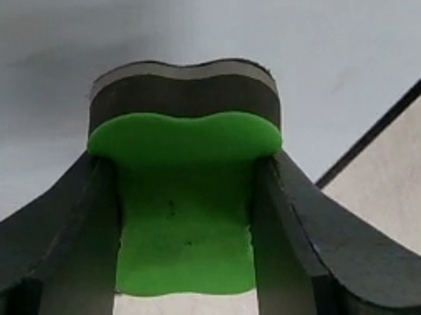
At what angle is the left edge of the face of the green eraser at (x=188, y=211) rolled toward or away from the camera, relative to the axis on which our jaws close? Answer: Toward by 2°
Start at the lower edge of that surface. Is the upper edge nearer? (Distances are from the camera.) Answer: Yes
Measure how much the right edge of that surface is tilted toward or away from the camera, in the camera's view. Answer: Away by 2°
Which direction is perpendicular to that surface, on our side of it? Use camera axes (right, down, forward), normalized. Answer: [0.05, 0.69, -0.72]
